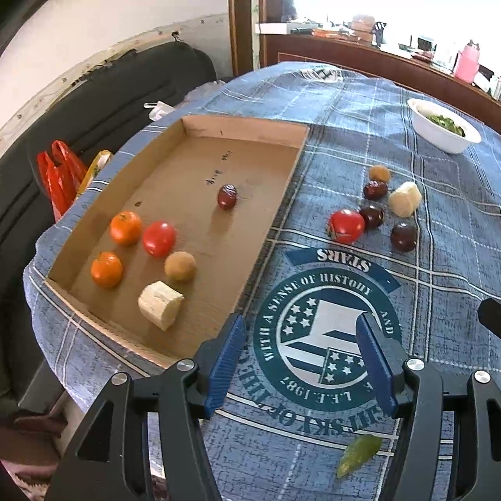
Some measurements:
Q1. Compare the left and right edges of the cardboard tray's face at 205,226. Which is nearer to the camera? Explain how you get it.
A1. Normal (right, down, forward): [-0.11, -0.55, -0.83]
Result: The right edge.

